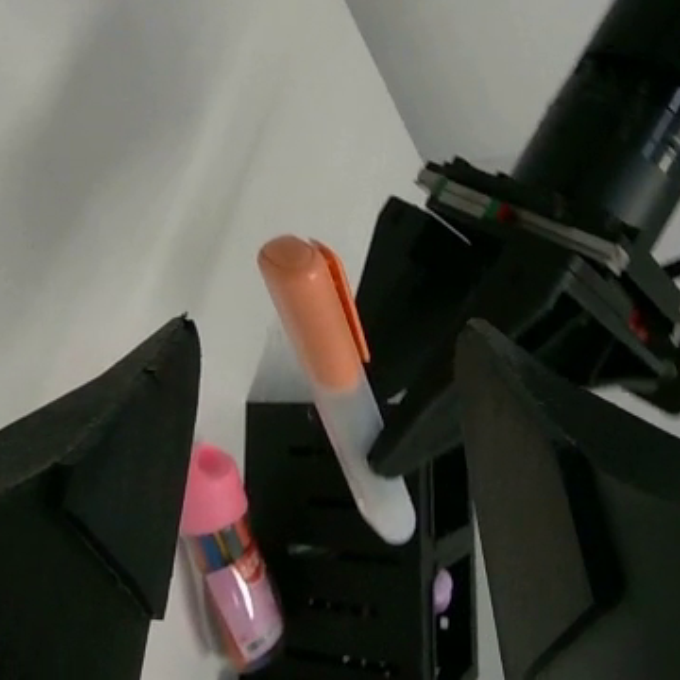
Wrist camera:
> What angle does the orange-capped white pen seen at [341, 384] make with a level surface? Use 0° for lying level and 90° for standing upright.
5 degrees
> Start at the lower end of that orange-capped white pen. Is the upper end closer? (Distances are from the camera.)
Yes
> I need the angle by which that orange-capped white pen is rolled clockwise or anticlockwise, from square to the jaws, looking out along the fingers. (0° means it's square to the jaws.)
14 degrees anticlockwise
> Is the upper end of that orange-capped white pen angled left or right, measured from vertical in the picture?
Left
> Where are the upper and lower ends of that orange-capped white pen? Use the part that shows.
[293, 232] and [392, 547]
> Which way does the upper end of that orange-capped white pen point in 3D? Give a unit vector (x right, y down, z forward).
[-0.23, -0.75, -0.62]
